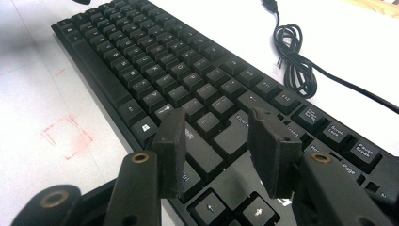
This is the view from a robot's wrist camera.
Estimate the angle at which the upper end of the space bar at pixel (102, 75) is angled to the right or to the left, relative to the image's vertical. left by 35 degrees
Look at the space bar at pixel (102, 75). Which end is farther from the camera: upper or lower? upper
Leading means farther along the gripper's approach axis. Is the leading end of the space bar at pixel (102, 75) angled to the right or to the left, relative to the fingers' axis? left
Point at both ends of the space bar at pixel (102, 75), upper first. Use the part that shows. (80, 43) and (122, 104)
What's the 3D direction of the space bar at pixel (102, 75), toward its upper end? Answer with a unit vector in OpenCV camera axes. x=-0.61, y=-0.60, z=0.52
